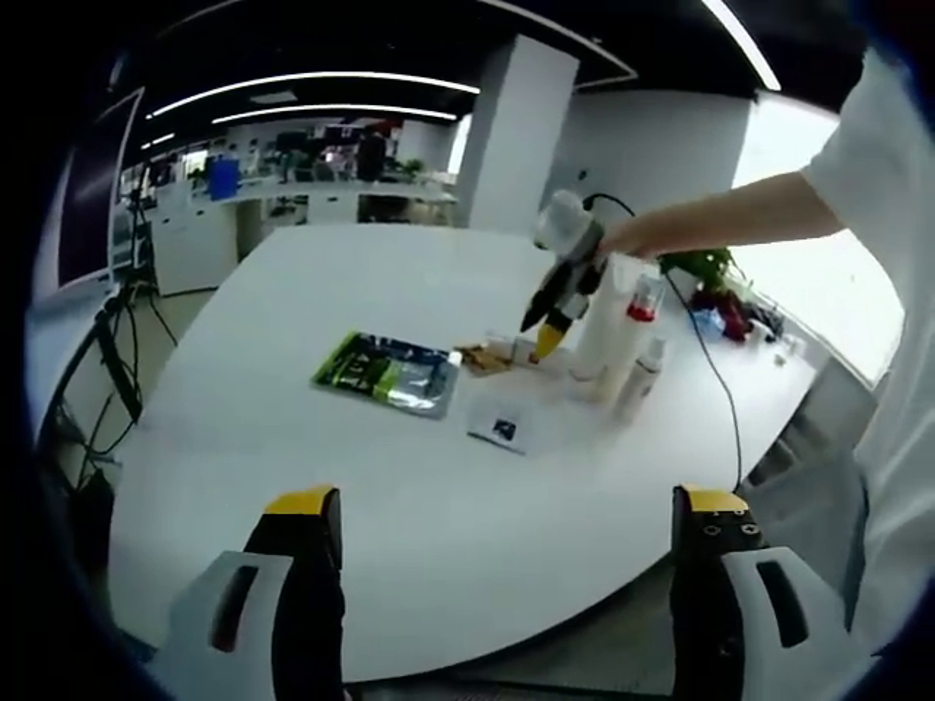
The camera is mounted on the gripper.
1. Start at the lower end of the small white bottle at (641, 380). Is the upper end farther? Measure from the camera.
No.
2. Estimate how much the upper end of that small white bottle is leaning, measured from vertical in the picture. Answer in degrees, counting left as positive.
-29
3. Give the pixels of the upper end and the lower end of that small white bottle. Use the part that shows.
(663, 339) and (617, 420)
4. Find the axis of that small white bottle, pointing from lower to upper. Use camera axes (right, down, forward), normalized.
[0.21, -0.84, -0.49]
